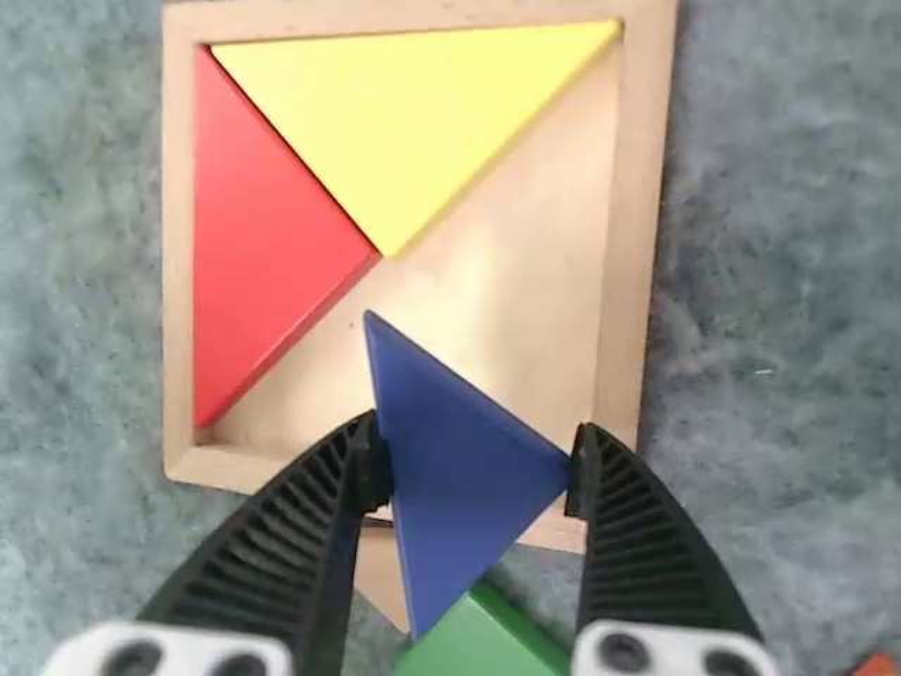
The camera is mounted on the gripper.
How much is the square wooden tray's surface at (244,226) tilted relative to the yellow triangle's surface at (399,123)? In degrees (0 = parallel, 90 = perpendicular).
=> 5°.
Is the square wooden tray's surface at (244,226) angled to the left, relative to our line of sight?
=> Yep.
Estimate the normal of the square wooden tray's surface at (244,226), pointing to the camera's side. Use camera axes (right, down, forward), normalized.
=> [-0.28, 0.18, -0.94]
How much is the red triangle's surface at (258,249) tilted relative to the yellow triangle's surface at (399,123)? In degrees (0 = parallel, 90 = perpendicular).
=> 2°.
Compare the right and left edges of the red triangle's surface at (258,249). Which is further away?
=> Left.
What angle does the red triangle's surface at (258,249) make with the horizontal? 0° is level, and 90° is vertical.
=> 0°.
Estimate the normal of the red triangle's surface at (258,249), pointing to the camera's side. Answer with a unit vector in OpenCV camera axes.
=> [-0.34, 0.13, -0.93]
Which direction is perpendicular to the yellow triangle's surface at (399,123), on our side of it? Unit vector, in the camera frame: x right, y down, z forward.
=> [-0.33, 0.10, -0.94]
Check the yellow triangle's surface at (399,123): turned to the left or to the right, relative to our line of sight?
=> Left.
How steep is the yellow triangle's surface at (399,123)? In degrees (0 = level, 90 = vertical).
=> 2°.
